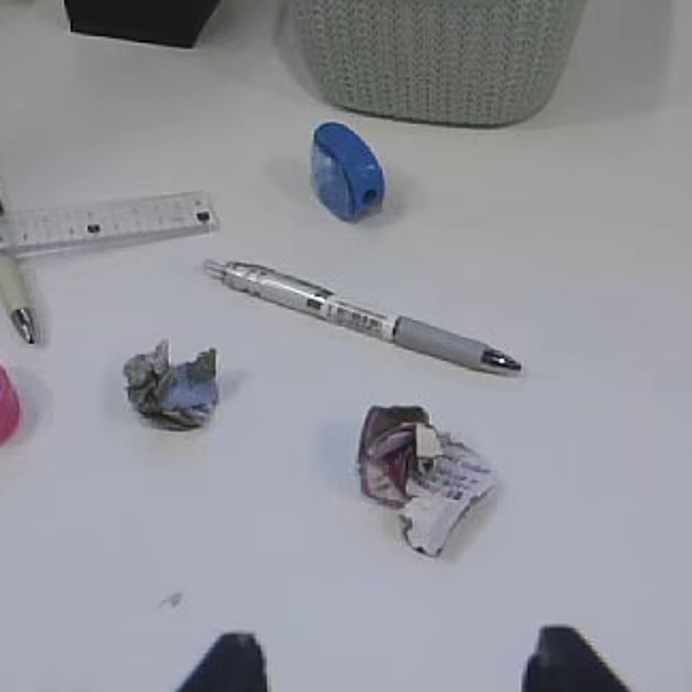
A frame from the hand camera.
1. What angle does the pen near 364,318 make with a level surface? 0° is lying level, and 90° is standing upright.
0°.
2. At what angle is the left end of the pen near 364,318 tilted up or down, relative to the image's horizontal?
Up by 19°.
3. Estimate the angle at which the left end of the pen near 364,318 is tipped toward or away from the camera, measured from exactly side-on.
Away by 20°.
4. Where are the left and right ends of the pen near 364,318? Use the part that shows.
205,263 and 519,372
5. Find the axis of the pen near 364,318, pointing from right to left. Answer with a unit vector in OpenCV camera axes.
(-0.89, -0.31, 0.34)
